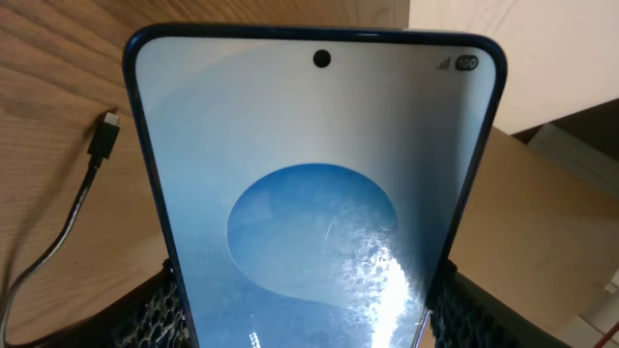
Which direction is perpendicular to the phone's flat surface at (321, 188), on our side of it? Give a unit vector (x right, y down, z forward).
[0.02, 0.43, -0.90]
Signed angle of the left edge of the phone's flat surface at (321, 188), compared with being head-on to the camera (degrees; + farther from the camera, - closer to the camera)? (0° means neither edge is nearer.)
-3
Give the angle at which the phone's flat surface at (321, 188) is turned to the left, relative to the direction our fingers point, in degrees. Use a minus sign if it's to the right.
-2
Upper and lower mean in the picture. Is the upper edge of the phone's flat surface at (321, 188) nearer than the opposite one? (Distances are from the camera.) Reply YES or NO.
YES
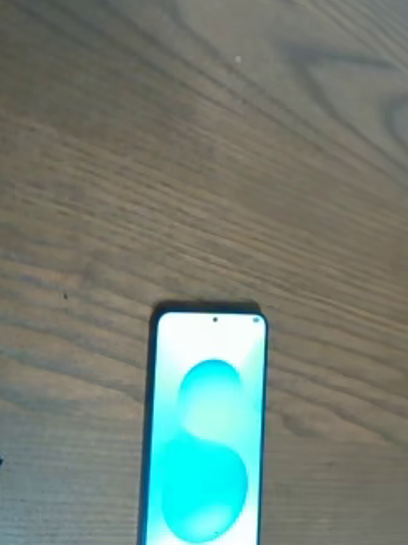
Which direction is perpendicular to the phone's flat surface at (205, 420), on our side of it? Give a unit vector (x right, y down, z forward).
[0.44, -0.01, -0.90]
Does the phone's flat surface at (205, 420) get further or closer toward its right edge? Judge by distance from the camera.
Further
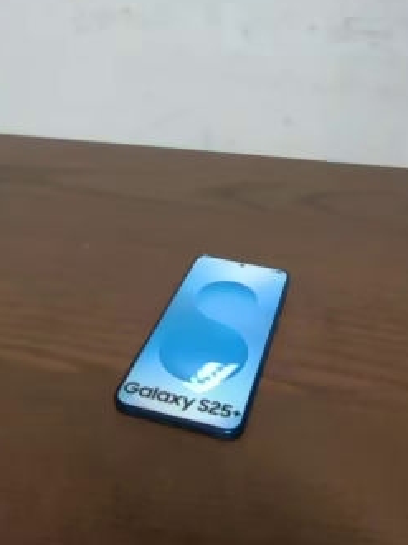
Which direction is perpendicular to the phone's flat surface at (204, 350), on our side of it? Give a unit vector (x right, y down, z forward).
[0.03, -0.81, -0.59]
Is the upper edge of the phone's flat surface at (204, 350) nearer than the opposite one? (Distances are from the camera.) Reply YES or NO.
NO
